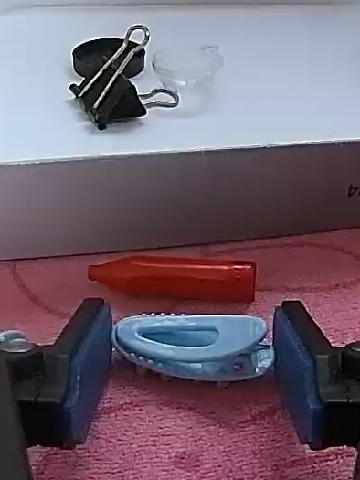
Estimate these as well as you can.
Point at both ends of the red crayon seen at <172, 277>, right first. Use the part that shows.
<255, 285> and <88, 269>
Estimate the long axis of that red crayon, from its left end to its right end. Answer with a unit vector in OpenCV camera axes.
[0.99, 0.09, -0.06]
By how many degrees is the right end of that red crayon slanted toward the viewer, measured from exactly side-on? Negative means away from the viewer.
4
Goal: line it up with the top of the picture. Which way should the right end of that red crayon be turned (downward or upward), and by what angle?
Turn it 5° up.
